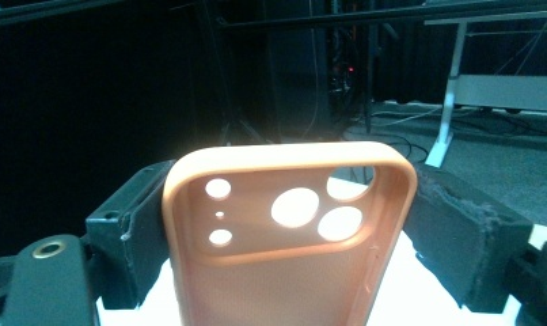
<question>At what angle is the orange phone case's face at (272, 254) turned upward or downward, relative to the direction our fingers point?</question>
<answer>down by 4°</answer>
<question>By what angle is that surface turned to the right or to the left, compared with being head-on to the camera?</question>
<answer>right by 11°</answer>
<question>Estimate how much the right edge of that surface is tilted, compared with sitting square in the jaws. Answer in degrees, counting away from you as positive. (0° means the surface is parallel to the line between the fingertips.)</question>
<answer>6</answer>
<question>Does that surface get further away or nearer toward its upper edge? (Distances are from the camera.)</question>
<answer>nearer</answer>
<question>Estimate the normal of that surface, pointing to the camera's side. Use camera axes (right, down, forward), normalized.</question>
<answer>[0.16, 0.37, -0.92]</answer>
